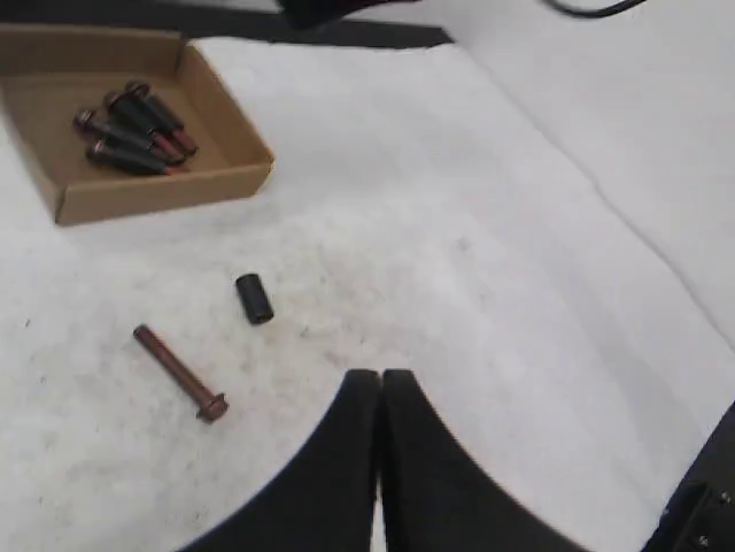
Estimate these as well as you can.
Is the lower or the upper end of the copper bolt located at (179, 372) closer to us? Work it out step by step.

Ends: upper (136, 327); lower (221, 416)
Axis, lower to upper (right, down, forward): (-0.73, -0.67, 0.17)
Result: Lower.

